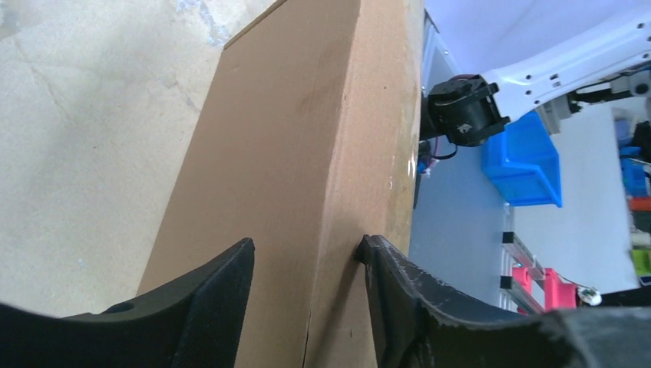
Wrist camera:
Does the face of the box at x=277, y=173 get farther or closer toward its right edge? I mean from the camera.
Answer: Closer.
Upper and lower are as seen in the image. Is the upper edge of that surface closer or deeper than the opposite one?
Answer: Deeper.
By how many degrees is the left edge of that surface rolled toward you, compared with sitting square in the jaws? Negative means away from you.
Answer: -42
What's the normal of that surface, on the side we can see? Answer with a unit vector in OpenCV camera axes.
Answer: x=-0.67, y=-0.35, z=-0.65
